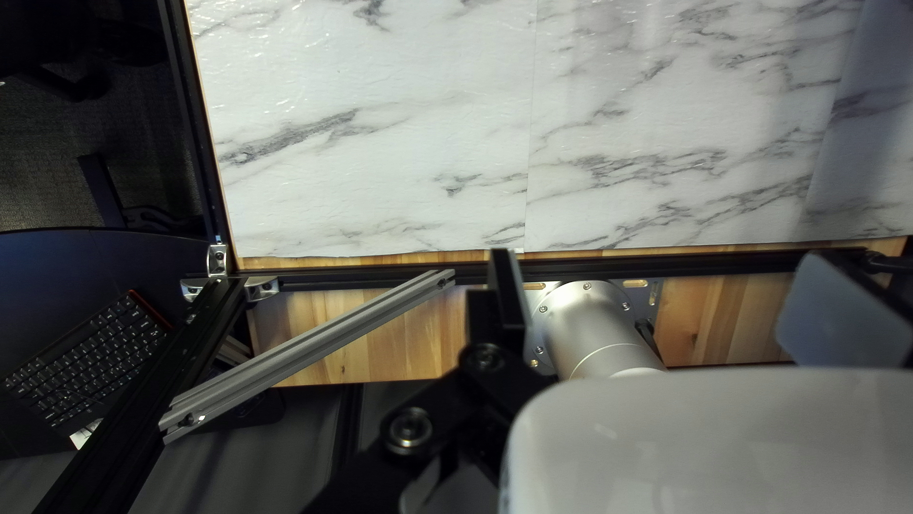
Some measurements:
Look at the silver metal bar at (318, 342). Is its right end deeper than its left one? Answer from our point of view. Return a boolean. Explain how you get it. Ends: right (453, 270); left (157, 428)
Axis, left to right (right, down, forward): [0.67, -0.34, 0.65]
Result: True
